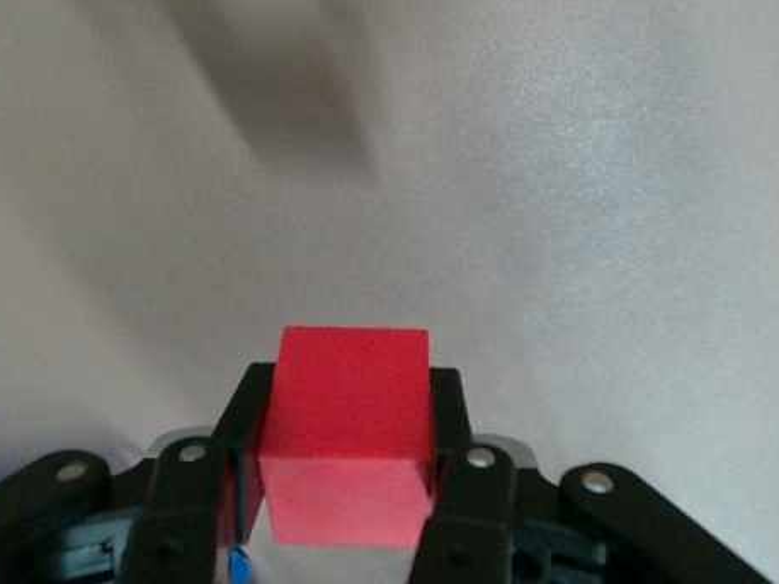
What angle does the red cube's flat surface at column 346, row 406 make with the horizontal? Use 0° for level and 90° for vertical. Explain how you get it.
Normal (right, down, forward): [0.02, -0.74, -0.67]
Up: [-0.09, 0.66, -0.75]
Result: 90°
